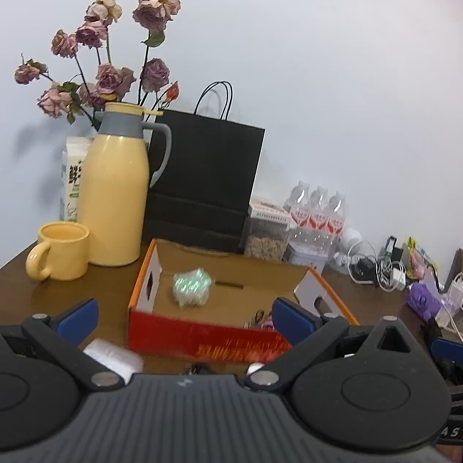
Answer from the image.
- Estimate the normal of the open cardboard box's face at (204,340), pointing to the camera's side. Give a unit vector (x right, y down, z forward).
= x=0.13, y=0.37, z=-0.92
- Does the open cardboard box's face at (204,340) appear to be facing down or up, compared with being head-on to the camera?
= Down.
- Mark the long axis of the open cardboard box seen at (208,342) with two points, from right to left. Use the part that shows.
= (291,348) and (126,330)
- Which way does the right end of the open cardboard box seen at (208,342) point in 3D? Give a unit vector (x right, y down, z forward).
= x=0.96, y=0.17, z=0.20
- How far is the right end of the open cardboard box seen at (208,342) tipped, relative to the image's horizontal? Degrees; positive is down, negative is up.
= 6
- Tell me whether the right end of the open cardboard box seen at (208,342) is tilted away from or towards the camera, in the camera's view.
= Away.
